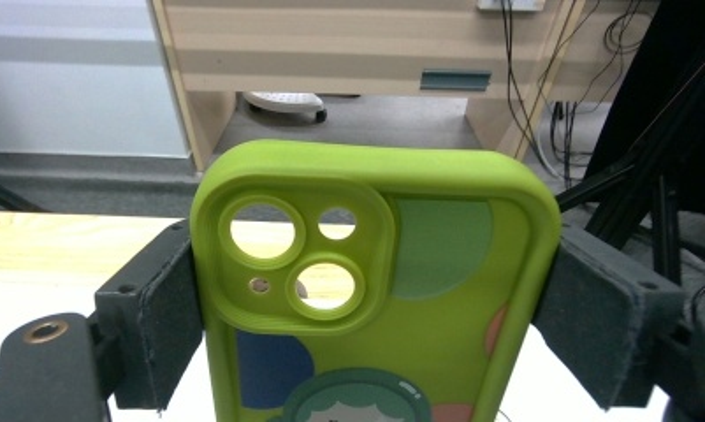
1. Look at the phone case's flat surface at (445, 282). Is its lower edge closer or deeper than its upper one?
deeper
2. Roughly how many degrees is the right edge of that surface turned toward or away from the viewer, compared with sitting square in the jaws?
0 degrees
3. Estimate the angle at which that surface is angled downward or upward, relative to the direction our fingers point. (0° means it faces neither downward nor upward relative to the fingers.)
4 degrees downward
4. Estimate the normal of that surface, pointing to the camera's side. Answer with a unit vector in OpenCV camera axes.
(0.06, 0.38, -0.92)
